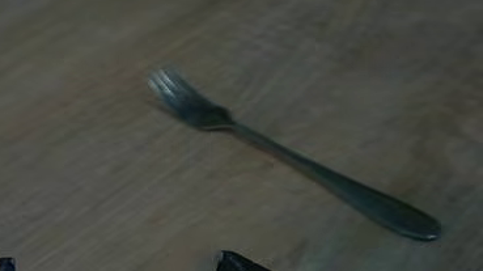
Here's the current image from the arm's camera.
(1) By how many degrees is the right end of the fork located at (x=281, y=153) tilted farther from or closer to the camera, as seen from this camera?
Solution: 21 degrees closer to the camera
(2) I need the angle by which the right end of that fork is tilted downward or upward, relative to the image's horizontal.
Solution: 28 degrees downward
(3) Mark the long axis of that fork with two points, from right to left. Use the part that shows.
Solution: (x=438, y=236) and (x=146, y=82)
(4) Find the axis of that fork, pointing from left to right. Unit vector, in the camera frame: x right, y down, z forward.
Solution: (0.80, 0.45, -0.40)
